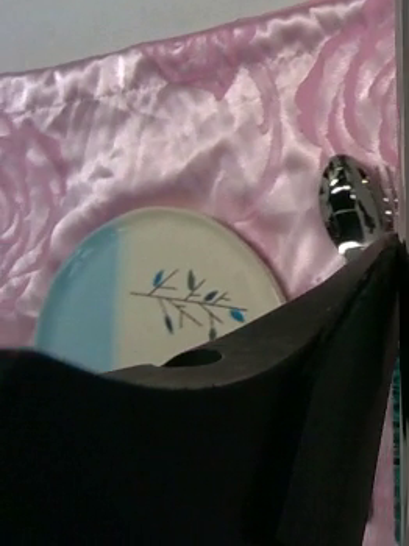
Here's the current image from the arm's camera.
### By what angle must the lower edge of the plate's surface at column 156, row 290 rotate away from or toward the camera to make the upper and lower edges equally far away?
Turn it toward the camera by 6 deg.

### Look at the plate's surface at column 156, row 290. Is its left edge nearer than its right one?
No.

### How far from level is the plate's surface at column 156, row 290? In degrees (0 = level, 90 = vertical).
1 deg.

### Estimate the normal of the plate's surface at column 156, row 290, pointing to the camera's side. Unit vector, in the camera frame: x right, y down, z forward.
[-0.66, 0.06, -0.75]

